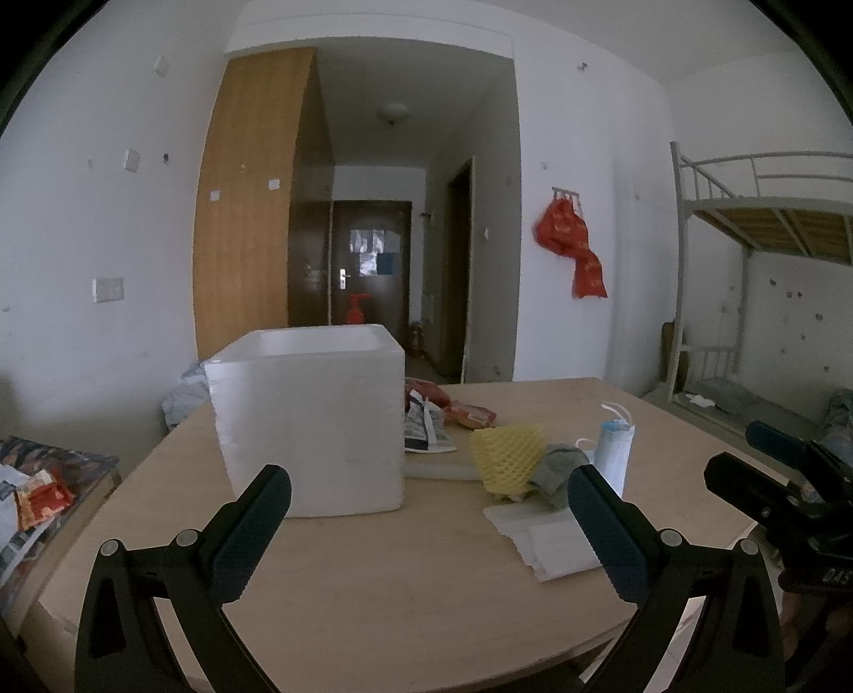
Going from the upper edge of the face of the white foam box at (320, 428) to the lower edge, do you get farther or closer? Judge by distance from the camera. farther
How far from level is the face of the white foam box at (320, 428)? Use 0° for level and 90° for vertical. 88 deg
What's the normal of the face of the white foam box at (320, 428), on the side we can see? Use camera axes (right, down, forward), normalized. (0.24, 0.21, -0.95)
